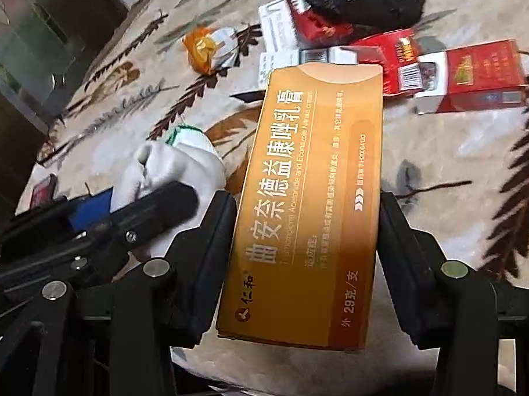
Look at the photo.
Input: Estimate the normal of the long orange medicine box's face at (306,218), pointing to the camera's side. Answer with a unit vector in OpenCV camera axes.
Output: x=-0.15, y=-0.34, z=-0.93
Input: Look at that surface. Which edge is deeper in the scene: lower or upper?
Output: The upper edge
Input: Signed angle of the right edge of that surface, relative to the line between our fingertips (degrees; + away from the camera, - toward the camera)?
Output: -4
